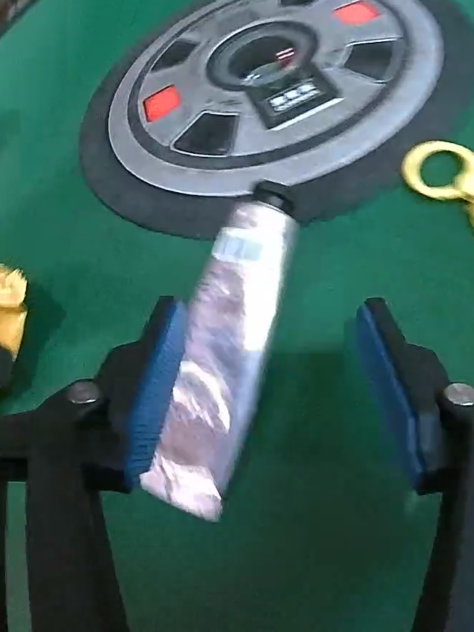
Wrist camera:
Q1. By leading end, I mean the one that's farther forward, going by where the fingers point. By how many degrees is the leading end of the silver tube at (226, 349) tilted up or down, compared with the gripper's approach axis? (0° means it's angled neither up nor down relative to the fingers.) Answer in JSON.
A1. {"direction": "up", "degrees": 51}

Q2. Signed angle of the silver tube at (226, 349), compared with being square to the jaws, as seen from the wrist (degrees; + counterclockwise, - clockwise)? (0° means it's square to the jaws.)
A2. -18

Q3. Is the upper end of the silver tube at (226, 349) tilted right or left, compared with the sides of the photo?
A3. Right.

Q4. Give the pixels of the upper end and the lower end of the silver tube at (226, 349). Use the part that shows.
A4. (271, 184) and (182, 512)

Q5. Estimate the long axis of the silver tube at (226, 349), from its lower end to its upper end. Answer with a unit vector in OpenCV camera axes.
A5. x=0.26, y=-0.96, z=0.13

